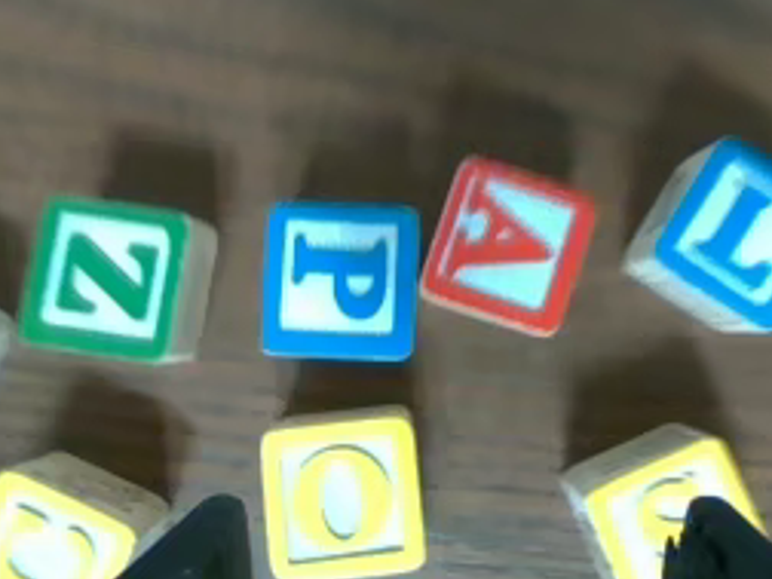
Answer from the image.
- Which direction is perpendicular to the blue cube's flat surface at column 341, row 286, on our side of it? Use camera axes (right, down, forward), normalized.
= x=-0.03, y=-0.03, z=-1.00
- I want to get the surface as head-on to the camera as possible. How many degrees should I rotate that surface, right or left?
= turn it right by 4 degrees
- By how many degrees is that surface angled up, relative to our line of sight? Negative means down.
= 2
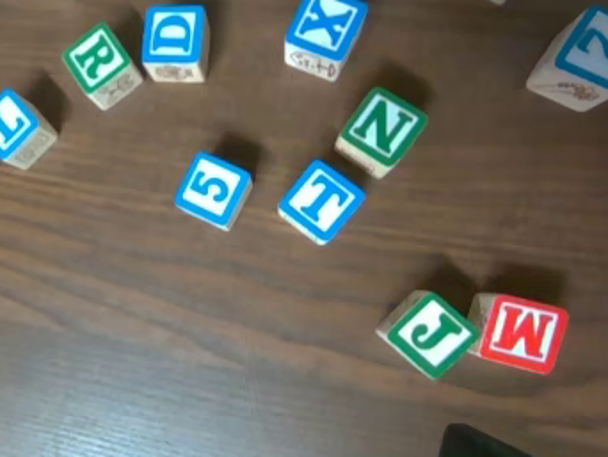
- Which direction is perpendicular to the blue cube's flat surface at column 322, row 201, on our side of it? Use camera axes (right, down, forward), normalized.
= x=0.02, y=-0.06, z=-1.00
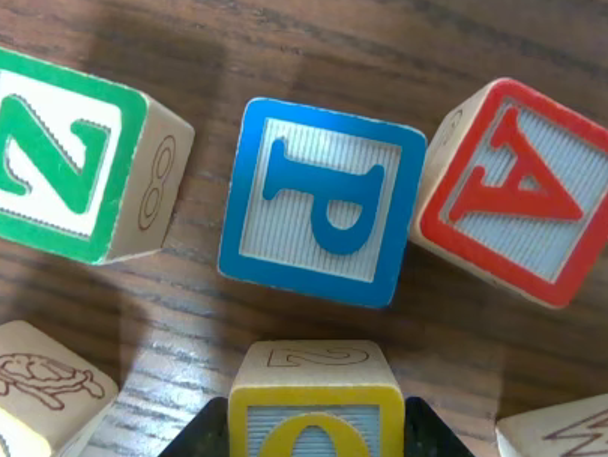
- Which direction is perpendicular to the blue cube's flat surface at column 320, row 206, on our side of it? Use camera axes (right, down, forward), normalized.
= x=-0.03, y=0.02, z=-1.00
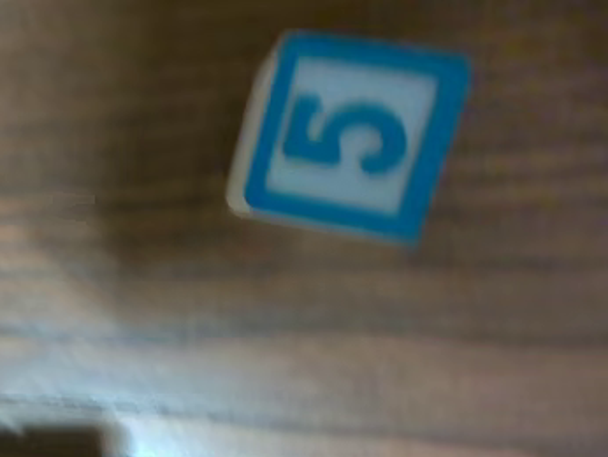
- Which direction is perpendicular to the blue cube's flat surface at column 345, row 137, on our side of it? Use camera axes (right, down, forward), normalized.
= x=0.19, y=0.04, z=-0.98
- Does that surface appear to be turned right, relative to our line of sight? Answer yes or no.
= yes
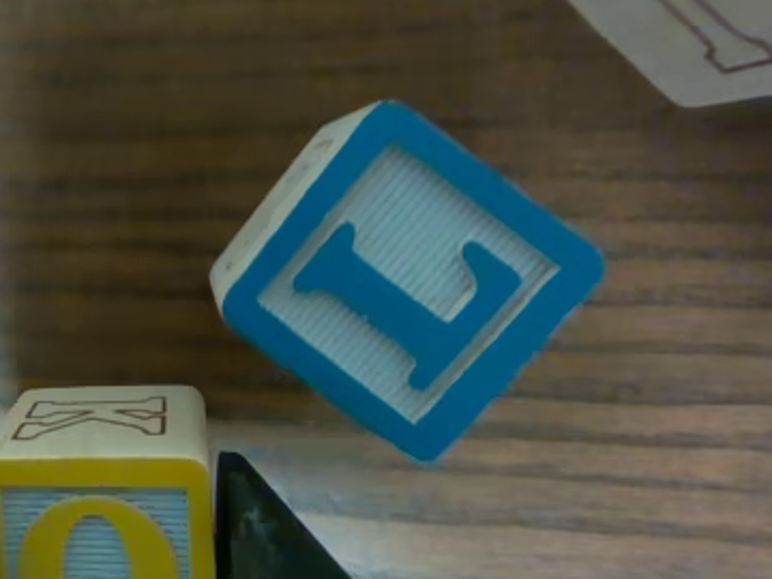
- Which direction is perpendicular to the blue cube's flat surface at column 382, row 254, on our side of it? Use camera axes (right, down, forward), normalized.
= x=0.27, y=0.11, z=-0.96
